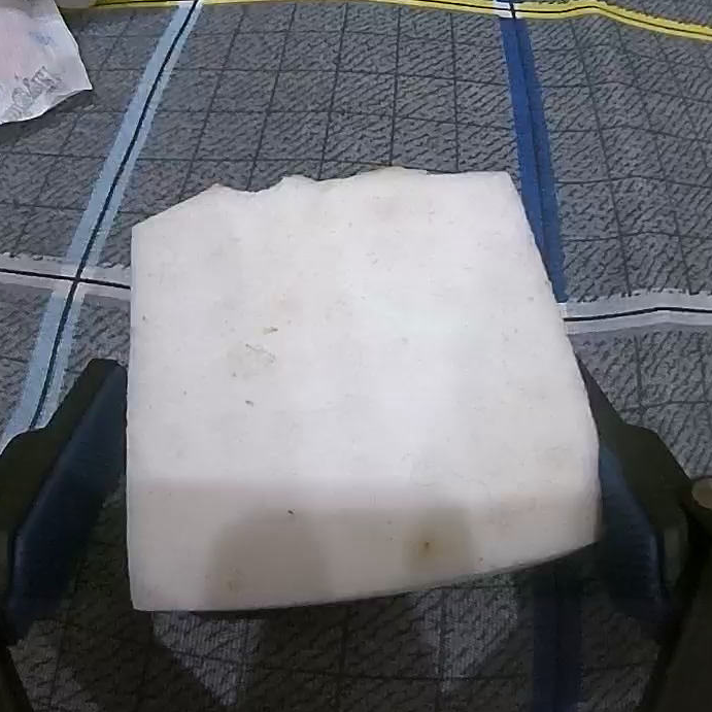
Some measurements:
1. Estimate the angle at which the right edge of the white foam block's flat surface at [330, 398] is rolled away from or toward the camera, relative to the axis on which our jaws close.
3 degrees toward
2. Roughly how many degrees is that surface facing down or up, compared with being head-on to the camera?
18 degrees up
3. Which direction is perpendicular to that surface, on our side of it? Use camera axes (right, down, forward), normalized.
x=-0.02, y=-0.38, z=-0.93
